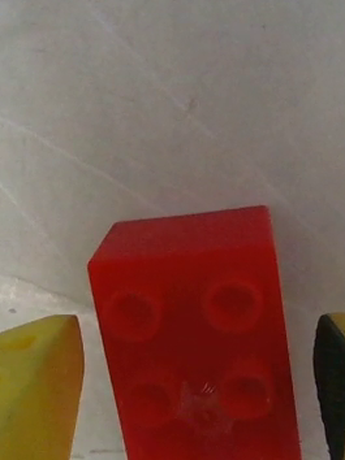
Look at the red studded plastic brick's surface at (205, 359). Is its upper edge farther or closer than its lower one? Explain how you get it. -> Normal (right, down, forward): [-0.11, 0.36, -0.93]
Result: closer
